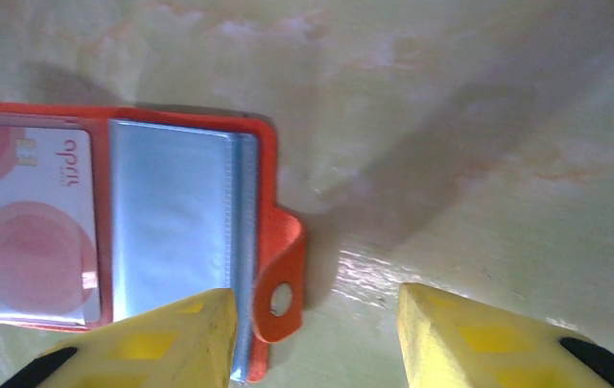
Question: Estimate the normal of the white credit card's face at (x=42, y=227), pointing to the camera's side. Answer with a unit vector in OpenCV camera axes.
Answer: [-0.10, 0.25, -0.96]

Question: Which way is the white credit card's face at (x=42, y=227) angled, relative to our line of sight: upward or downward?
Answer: down

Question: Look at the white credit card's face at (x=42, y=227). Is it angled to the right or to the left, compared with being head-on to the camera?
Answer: left

